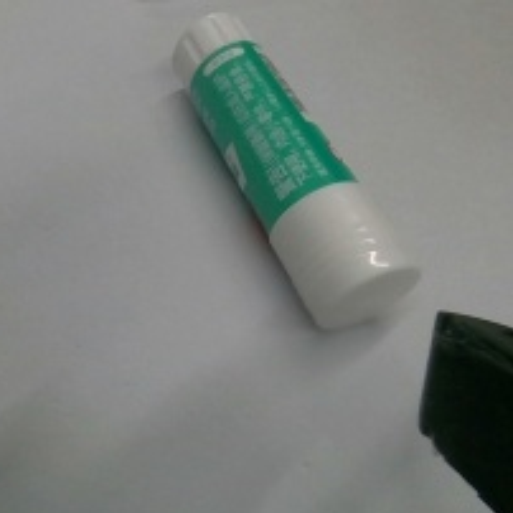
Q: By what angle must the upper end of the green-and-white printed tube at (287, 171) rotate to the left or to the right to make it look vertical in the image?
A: Turn it right by 31°
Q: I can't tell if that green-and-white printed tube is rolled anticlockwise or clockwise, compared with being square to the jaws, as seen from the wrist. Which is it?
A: Anticlockwise
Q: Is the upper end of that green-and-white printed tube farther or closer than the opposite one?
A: Farther
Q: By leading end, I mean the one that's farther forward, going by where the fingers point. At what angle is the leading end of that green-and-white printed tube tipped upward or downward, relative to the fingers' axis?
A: Up by 45°
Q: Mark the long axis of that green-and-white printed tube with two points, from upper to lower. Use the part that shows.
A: (196, 23) and (374, 316)
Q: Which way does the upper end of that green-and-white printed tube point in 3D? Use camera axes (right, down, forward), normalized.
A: (-0.42, -0.80, 0.43)
